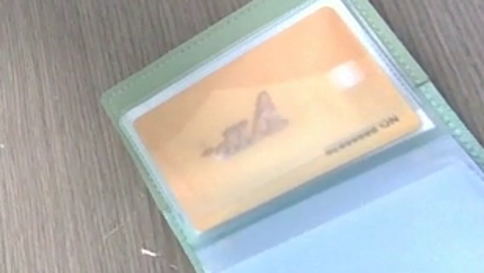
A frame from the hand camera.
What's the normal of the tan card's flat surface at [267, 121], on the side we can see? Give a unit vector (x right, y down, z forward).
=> (-0.13, -0.03, -0.99)
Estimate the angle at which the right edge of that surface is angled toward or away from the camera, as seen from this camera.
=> 6 degrees toward the camera
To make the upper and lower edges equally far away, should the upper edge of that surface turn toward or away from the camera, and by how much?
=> turn it 3 degrees toward the camera
